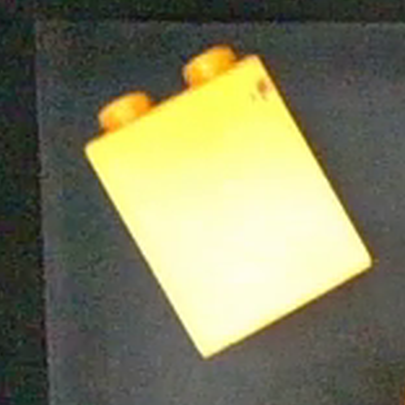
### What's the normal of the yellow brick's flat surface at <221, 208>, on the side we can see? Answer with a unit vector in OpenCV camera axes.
x=-0.18, y=-0.02, z=-0.98

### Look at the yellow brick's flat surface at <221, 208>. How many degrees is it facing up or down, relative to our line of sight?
1 deg up.

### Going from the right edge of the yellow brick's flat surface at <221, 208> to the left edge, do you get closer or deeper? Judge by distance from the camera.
Deeper.

